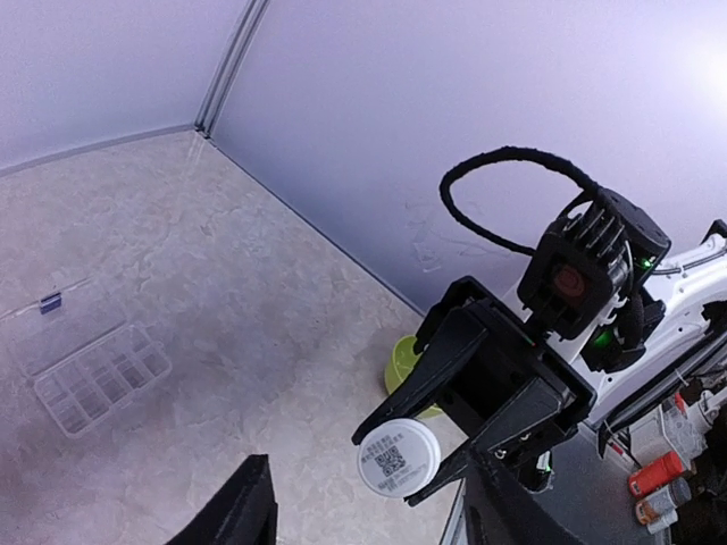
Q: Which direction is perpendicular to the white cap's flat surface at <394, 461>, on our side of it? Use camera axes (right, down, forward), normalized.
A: x=-0.32, y=-0.12, z=-0.94
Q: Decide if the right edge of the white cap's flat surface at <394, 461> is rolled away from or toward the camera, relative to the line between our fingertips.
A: toward
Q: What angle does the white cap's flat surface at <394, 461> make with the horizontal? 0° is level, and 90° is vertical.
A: 64 degrees
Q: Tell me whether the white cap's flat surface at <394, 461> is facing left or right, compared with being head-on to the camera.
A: left
